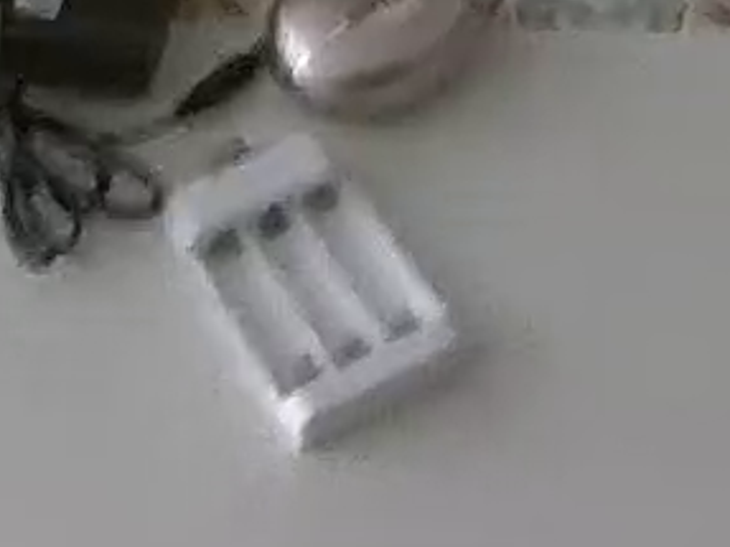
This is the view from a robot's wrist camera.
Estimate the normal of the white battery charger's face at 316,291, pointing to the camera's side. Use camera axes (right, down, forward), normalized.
(0.01, -0.49, -0.87)
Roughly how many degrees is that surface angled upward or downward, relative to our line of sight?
Upward by 29°
